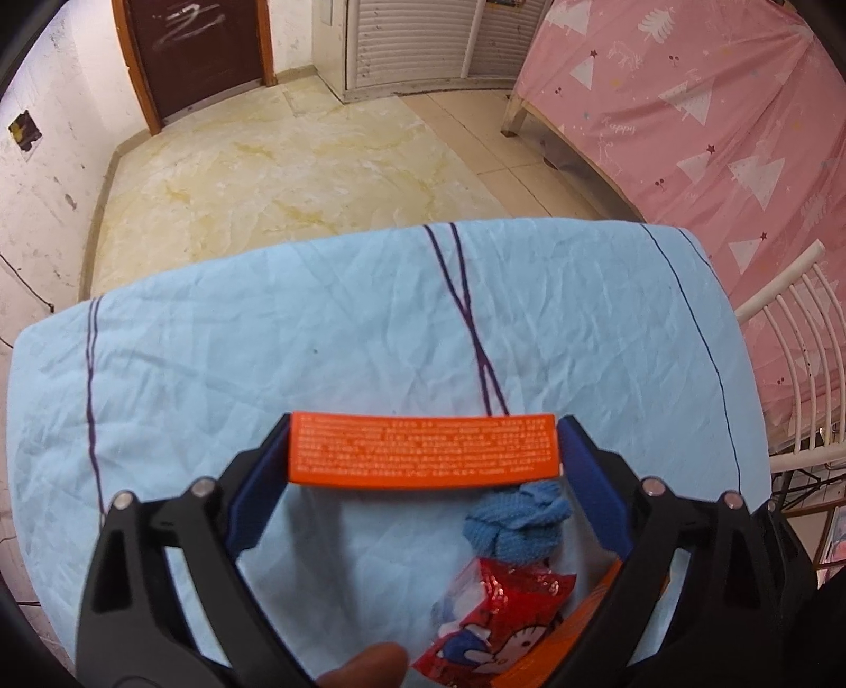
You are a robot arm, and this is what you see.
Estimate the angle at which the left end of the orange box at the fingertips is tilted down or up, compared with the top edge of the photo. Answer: 0°
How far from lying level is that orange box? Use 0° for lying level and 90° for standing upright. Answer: 2°
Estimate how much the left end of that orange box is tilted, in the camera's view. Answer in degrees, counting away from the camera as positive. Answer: -7
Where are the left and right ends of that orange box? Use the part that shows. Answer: (289,446) and (559,446)
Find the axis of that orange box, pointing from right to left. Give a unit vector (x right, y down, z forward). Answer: x=-0.99, y=-0.04, z=-0.10
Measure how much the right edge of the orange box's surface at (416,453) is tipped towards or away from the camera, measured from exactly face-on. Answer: 5° away
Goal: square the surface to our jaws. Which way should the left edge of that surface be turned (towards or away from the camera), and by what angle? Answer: Turn it 6° away from the camera
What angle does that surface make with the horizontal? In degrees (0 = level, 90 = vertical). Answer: 7°
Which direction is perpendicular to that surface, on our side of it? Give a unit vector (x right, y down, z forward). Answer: x=0.11, y=-0.45, z=-0.89
